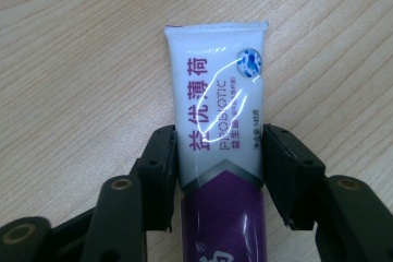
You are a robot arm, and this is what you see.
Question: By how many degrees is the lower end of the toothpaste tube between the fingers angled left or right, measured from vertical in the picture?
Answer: 4 deg right

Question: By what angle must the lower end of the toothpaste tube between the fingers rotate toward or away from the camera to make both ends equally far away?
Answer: turn it 6 deg away from the camera

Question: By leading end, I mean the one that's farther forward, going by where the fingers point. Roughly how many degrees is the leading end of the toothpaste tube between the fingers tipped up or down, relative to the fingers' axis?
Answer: 65 deg up

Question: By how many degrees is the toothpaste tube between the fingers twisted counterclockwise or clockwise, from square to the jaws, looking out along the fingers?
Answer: 4 deg counterclockwise

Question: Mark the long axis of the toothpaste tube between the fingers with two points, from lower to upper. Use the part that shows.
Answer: (228, 261) and (211, 22)

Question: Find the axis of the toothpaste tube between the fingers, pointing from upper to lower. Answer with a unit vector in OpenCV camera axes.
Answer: x=0.06, y=0.99, z=-0.12

